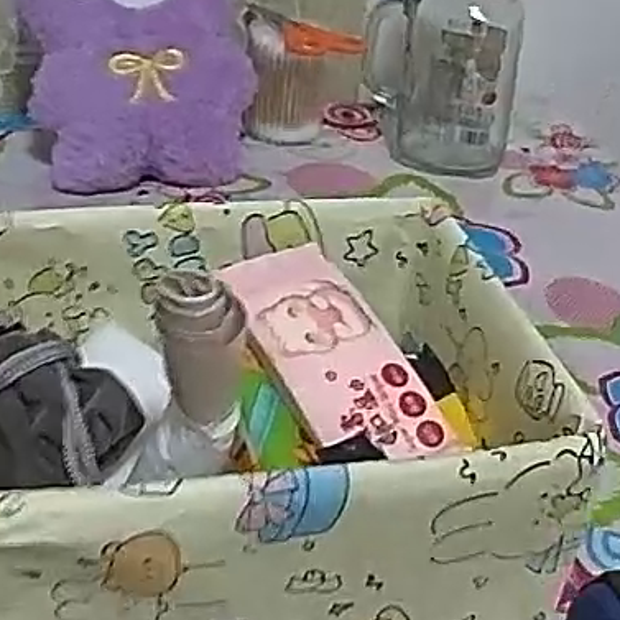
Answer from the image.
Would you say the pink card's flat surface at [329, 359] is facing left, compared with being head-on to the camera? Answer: no
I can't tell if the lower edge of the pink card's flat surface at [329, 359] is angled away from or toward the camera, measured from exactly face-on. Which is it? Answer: toward
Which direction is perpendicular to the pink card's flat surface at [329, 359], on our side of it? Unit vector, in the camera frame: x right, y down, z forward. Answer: x=0.17, y=-0.63, z=-0.76
